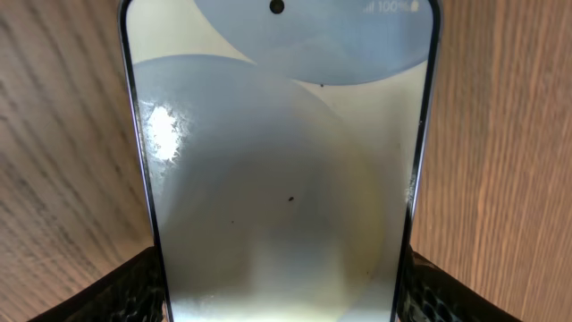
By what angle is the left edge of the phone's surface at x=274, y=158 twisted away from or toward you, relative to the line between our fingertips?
2 degrees away from me

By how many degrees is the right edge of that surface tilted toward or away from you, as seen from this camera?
4 degrees toward me

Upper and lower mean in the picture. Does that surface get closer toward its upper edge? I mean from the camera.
Yes

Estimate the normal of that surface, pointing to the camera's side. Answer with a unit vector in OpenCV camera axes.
[-0.04, 0.29, -0.96]

